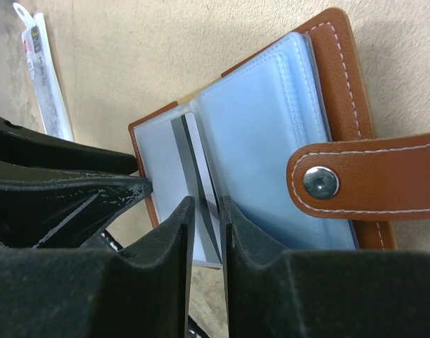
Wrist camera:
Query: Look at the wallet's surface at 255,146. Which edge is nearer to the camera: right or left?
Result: the right edge
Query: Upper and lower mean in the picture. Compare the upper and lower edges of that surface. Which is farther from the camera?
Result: the lower edge
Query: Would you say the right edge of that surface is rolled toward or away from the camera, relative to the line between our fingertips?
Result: toward the camera
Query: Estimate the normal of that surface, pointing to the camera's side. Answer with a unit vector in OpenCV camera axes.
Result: [-0.76, 0.26, -0.59]
